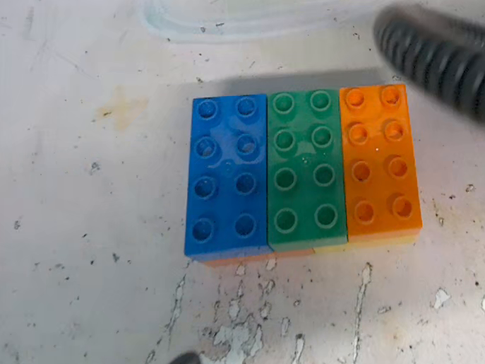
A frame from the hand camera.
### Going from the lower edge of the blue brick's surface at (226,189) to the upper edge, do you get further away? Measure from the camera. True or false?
True

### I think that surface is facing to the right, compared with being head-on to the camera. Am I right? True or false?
False

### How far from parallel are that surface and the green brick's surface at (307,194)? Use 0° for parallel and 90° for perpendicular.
2°

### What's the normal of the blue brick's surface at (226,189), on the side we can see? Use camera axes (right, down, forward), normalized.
x=-0.23, y=-0.25, z=-0.94

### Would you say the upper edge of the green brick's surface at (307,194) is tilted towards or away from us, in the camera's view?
Away

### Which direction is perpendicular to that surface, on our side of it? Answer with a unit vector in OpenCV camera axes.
x=-0.24, y=-0.28, z=-0.93

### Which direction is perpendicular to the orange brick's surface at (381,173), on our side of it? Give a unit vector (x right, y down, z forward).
x=-0.25, y=-0.24, z=-0.94

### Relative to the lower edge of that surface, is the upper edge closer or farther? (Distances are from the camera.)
Farther

